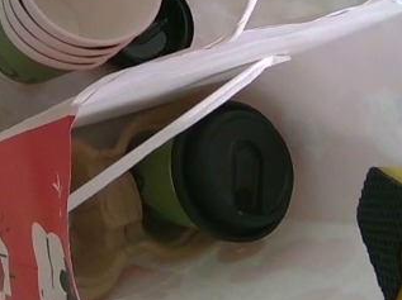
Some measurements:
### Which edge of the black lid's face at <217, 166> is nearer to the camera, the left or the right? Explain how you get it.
Normal (right, down, forward): x=0.55, y=-0.10, z=-0.83
Result: the left edge

